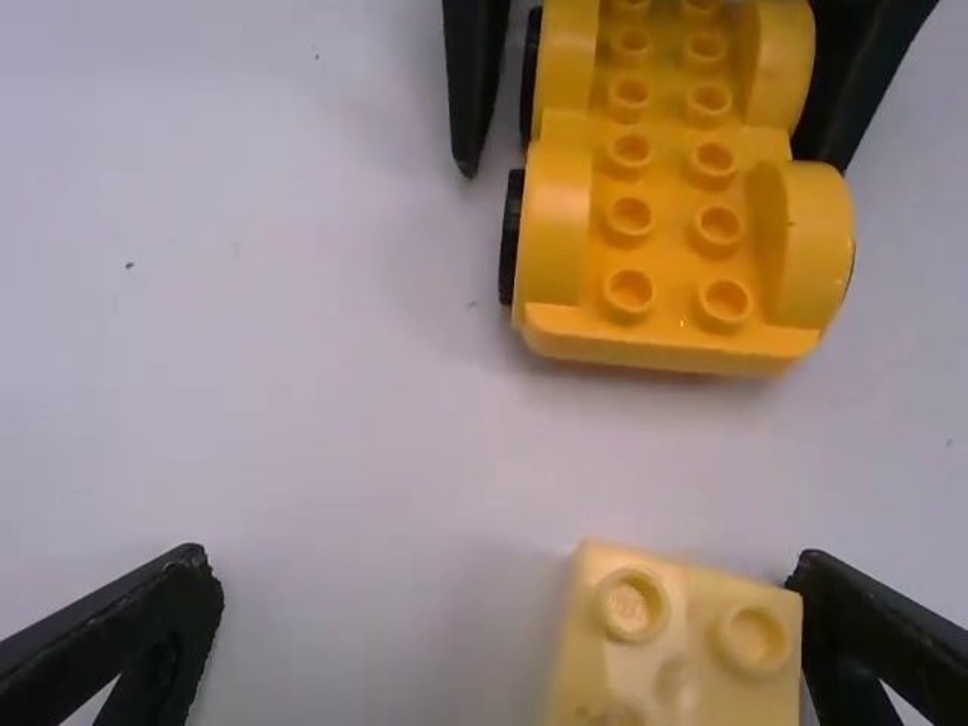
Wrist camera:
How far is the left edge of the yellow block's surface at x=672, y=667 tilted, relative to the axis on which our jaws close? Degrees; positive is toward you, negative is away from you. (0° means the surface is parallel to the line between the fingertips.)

3

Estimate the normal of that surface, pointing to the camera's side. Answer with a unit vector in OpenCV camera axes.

[0.02, -0.51, -0.86]

